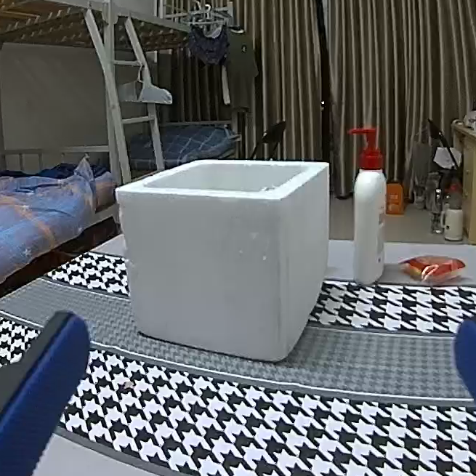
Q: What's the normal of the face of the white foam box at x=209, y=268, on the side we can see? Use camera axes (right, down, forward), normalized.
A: x=-0.40, y=0.31, z=-0.86
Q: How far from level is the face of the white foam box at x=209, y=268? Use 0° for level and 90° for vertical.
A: 90 degrees
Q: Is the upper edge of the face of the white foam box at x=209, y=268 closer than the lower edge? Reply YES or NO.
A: YES
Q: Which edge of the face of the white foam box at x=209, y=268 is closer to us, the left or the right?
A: the right edge
